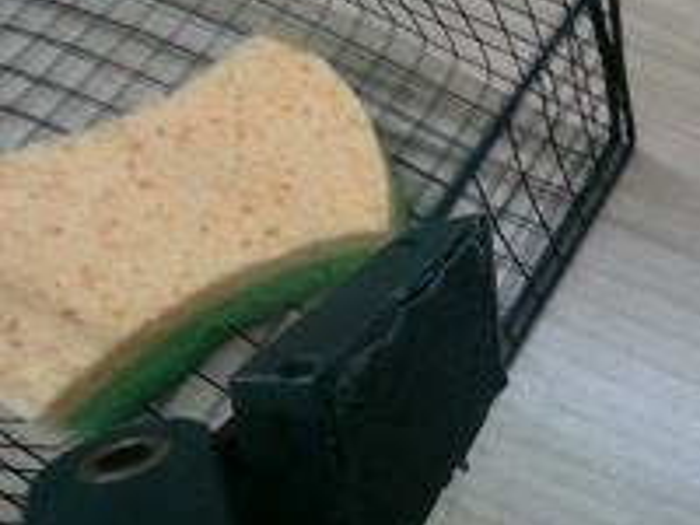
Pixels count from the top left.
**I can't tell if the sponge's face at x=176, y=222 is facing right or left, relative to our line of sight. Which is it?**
Left.

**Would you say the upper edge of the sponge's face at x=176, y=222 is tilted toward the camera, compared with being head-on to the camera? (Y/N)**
N

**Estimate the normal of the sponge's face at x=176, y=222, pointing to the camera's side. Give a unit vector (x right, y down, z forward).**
[-0.37, -0.40, -0.84]

